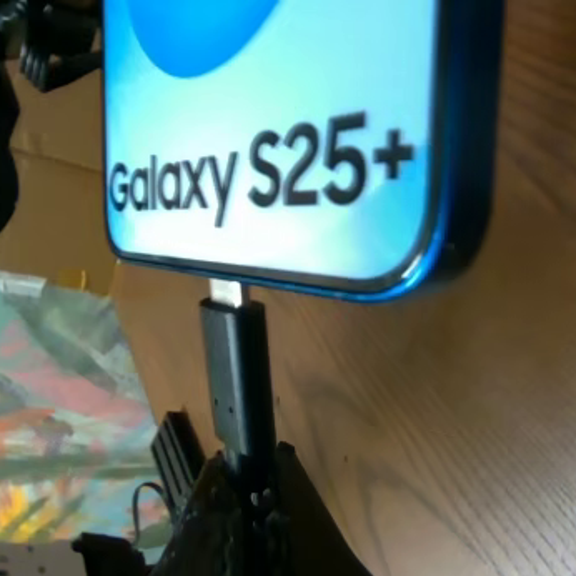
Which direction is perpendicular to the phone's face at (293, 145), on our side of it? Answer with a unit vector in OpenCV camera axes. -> (-0.72, 0.06, -0.69)
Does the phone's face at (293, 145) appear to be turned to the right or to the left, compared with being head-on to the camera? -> Left
